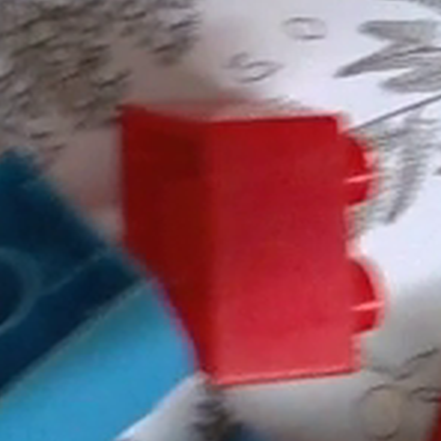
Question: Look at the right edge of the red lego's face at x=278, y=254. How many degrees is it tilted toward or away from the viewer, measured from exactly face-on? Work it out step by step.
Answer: Normal (right, down, forward): x=0.38, y=0.13, z=-0.92
Result: away by 25°

